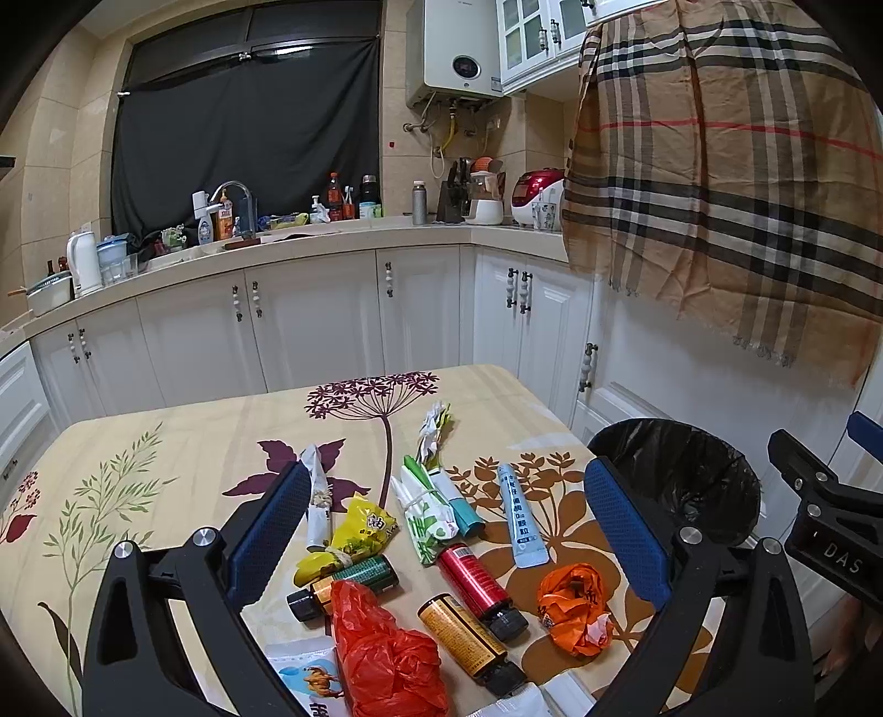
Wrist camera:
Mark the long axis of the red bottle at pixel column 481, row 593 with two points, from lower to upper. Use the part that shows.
column 516, row 636 and column 447, row 547
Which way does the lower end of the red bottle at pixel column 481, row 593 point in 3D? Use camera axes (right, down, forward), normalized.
[0.49, 0.40, -0.77]
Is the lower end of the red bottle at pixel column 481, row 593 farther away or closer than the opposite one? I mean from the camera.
closer
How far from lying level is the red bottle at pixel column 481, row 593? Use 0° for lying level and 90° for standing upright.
3 deg
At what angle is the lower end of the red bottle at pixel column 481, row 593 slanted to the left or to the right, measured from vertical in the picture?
38 deg right
